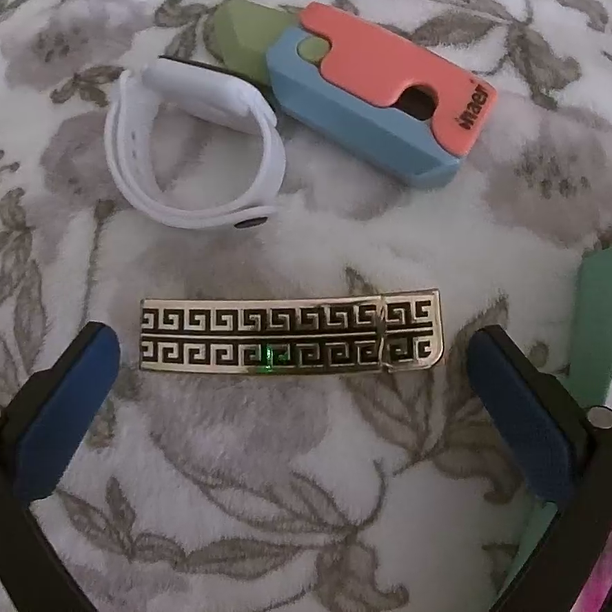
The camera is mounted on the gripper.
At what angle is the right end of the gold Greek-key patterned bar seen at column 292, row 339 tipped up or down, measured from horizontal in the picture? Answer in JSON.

{"direction": "none", "degrees": 0}

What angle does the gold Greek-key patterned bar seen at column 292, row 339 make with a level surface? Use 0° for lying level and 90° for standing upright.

4°

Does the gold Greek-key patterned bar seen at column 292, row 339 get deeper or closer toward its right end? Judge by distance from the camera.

Closer

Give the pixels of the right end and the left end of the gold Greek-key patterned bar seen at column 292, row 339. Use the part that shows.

column 445, row 334 and column 139, row 332

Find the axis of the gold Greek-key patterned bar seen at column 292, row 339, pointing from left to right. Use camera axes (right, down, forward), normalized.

[0.99, -0.01, -0.14]

